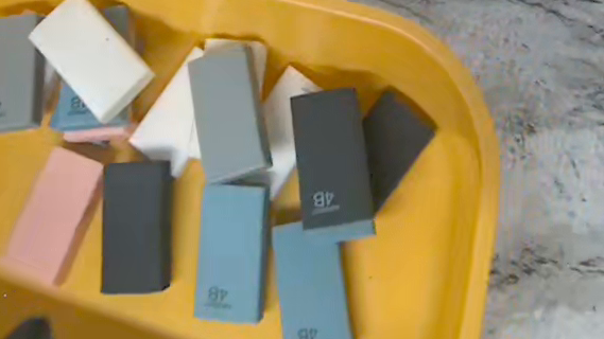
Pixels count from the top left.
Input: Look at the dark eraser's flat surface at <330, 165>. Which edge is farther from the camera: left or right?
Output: left
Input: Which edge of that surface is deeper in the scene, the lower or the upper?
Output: upper
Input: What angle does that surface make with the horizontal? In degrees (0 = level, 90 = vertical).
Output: 3°
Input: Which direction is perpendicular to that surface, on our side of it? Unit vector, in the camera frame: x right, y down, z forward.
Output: [-0.22, -0.15, -0.96]
